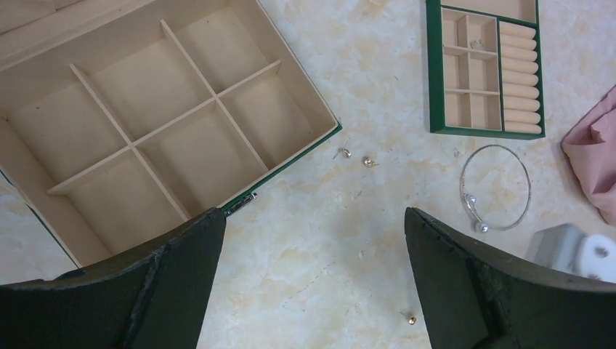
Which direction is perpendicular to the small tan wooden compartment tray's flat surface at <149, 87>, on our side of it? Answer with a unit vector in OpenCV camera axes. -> (0.26, -0.07, -0.96)
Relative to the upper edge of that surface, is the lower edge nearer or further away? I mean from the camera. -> Nearer.
